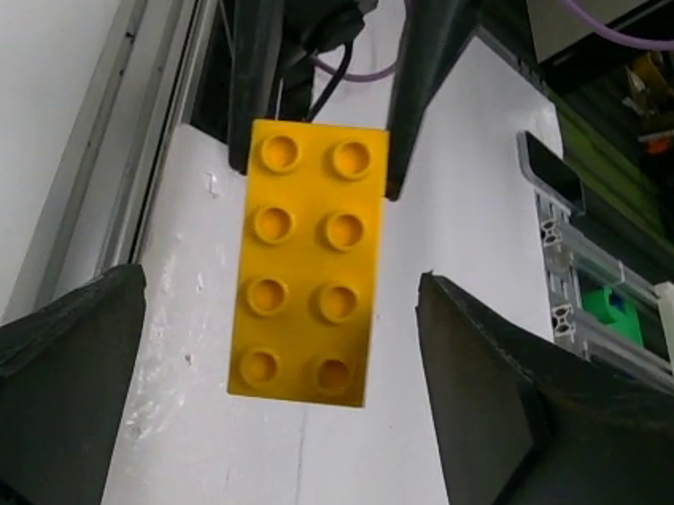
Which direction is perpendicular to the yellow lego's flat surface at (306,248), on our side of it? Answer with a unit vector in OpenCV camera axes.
(0.01, -0.01, -1.00)
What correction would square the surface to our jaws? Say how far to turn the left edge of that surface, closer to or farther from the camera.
turn it 2° closer to the camera
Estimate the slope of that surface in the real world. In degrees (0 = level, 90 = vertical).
48°
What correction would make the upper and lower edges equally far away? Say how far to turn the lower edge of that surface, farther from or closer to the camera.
turn it 1° farther from the camera
